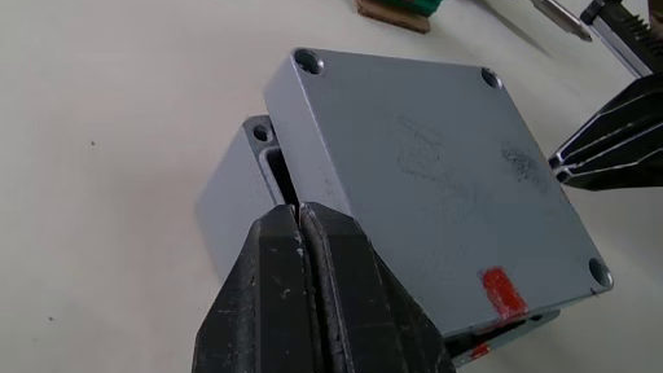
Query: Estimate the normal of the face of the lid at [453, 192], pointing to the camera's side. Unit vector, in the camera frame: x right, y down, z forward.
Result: x=0.52, y=-0.46, z=-0.72
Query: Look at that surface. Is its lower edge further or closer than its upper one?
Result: closer
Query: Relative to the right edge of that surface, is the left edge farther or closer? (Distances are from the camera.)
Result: closer
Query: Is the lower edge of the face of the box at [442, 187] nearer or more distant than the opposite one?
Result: nearer
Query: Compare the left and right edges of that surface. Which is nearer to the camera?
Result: left
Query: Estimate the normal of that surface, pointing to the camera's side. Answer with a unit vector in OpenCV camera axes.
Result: x=0.52, y=-0.46, z=-0.72
